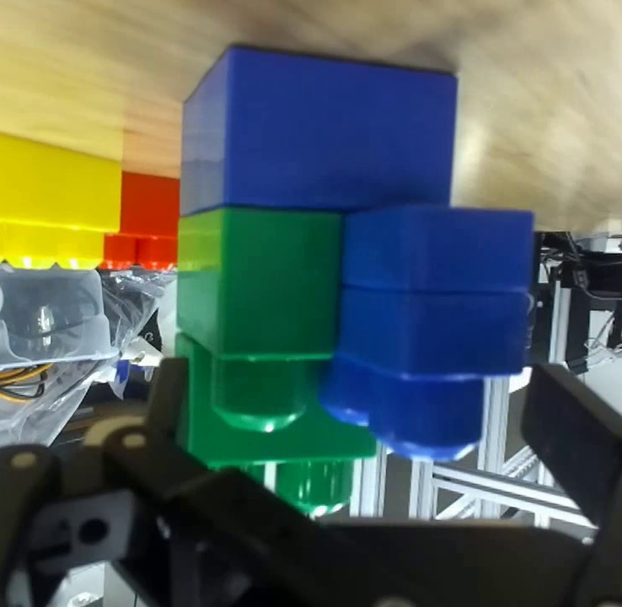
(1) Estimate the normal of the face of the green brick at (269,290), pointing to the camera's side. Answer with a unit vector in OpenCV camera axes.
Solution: x=0.36, y=0.04, z=-0.93
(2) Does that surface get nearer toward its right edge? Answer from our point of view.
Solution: no
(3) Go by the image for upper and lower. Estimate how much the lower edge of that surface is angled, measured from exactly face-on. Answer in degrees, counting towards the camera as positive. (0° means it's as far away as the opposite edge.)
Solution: -1
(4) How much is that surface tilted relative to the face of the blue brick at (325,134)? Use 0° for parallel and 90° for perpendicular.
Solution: 1°
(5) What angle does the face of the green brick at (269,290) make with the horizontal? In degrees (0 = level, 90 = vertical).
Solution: 89°
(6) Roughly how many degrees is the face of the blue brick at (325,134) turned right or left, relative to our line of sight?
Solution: 23° right
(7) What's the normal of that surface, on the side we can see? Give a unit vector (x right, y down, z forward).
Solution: x=0.36, y=0.06, z=-0.93
